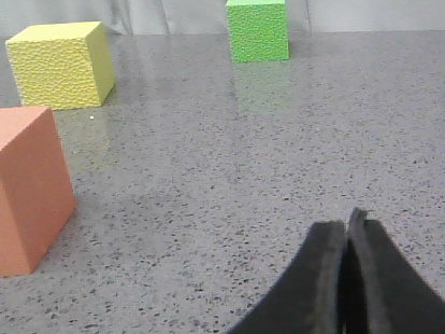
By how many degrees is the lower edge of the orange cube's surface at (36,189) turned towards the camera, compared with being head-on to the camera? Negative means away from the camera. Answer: 5
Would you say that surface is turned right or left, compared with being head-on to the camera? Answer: right
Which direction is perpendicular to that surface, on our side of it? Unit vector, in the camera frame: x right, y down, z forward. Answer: [0.99, -0.05, -0.16]
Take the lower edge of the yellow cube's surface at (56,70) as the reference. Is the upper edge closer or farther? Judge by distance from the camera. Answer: closer
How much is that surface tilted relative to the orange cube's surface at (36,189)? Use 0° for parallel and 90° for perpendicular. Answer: 83 deg
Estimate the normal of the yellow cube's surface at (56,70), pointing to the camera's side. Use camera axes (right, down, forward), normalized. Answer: [0.00, 0.46, -0.89]
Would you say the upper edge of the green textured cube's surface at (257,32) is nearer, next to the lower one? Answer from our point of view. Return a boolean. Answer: true
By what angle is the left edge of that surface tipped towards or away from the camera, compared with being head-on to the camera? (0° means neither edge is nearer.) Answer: away from the camera by 1 deg
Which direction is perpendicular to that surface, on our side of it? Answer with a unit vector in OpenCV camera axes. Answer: [-0.06, 0.47, -0.88]
